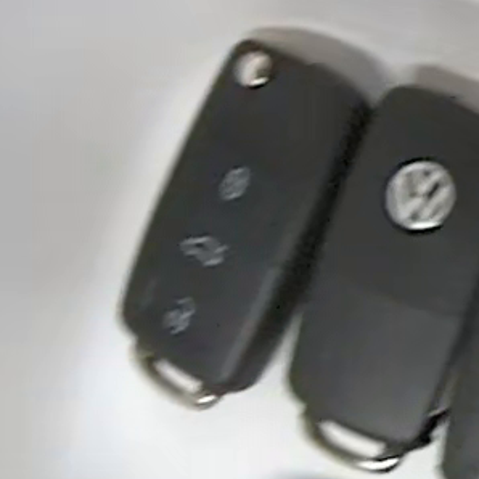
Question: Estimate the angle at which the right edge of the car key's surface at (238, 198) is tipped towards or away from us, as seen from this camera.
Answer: 31° towards us

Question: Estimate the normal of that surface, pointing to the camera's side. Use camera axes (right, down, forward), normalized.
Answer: [-0.52, -0.05, -0.85]

